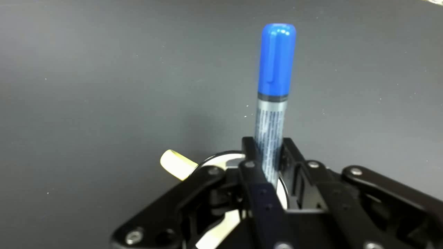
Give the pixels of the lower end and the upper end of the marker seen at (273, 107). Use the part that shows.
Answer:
(266, 186) and (280, 23)
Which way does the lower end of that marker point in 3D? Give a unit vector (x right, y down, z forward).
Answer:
(0.00, 0.92, 0.40)
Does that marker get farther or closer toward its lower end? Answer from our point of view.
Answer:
Farther.
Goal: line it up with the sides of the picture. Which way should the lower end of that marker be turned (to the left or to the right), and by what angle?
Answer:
Turn it 5° to the right.
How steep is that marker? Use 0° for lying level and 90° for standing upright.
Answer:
27°.
